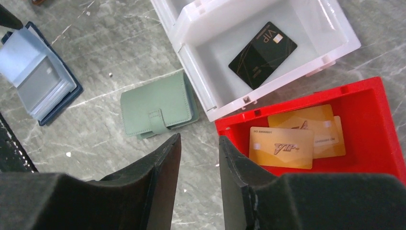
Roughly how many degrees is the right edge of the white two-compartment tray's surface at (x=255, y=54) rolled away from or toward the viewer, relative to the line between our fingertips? Toward by 10 degrees
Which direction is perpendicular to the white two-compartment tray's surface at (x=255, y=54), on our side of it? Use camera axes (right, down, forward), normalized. (-0.20, 0.04, -0.98)
